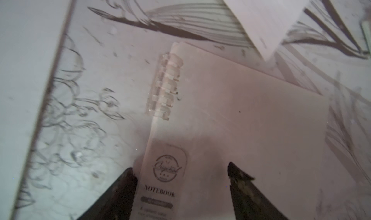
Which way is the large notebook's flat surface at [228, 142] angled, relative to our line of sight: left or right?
Right
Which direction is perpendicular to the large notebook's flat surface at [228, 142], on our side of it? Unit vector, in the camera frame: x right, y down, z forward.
x=0.19, y=0.00, z=-0.98
